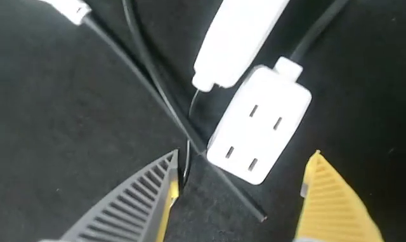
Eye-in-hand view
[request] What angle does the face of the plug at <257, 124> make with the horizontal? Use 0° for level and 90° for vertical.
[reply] 3°
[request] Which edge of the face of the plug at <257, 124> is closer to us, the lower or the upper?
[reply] the upper edge
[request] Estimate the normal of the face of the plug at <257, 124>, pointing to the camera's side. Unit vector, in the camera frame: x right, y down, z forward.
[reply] x=-0.07, y=0.24, z=-0.97
